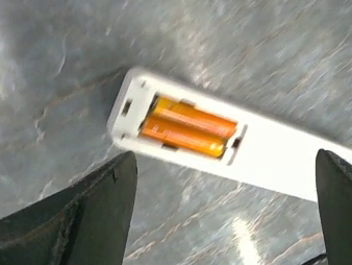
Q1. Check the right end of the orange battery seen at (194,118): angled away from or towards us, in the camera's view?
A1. away from us

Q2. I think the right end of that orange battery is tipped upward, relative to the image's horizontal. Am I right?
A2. no

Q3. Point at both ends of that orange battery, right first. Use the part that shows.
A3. (235,132) and (153,103)

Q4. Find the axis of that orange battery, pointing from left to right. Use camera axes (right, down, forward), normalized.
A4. [0.89, 0.29, 0.35]

